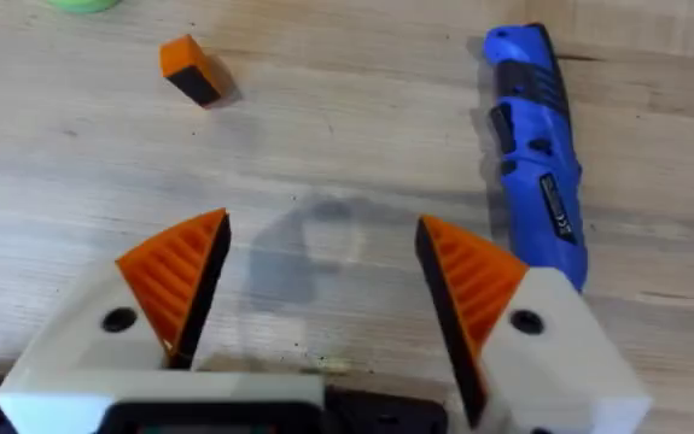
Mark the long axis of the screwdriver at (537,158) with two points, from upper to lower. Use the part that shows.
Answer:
(518,21) and (556,293)
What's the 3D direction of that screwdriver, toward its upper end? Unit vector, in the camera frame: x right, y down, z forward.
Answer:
(-0.11, -0.99, 0.05)
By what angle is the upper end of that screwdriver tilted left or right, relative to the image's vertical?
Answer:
Left by 8°.
